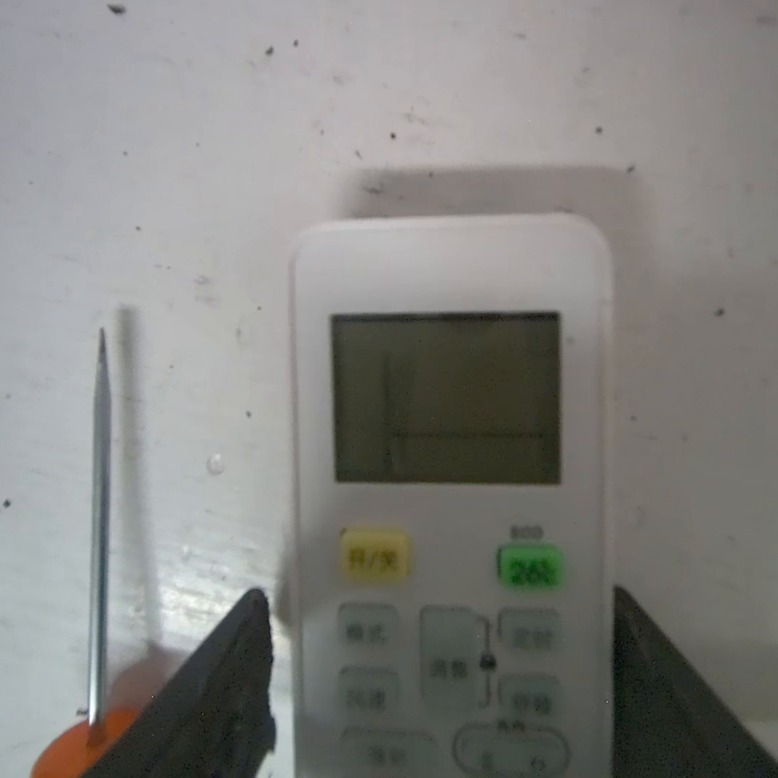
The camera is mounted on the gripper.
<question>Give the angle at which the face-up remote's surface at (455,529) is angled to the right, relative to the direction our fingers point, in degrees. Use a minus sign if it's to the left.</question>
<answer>-5</answer>
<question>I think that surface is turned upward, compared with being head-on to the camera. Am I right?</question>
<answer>No</answer>
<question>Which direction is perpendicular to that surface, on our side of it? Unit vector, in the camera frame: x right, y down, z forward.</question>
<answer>[-0.17, 0.14, -0.98]</answer>
